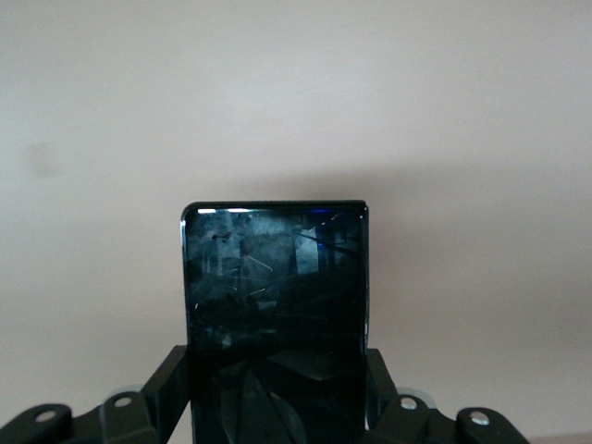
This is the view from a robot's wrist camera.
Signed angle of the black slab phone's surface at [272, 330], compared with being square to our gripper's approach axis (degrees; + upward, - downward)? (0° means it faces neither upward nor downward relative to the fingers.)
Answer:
-1
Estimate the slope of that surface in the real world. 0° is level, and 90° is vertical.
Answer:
8 degrees.
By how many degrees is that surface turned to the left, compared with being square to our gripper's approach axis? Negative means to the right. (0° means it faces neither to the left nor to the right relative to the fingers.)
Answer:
4
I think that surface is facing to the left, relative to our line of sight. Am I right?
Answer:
Yes.
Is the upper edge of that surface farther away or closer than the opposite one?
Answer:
Closer.
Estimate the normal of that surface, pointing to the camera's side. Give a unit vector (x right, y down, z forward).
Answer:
(-0.08, 0.10, -0.99)
